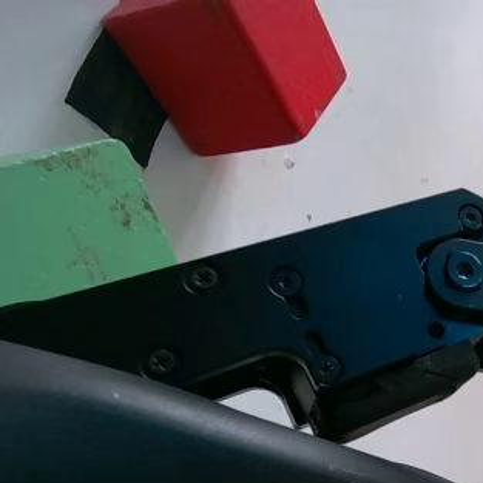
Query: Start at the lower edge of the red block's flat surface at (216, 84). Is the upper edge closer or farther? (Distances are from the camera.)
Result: closer
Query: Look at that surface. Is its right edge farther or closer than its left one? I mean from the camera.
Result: closer
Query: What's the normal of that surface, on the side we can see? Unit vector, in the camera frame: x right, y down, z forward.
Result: x=-0.43, y=0.67, z=-0.61
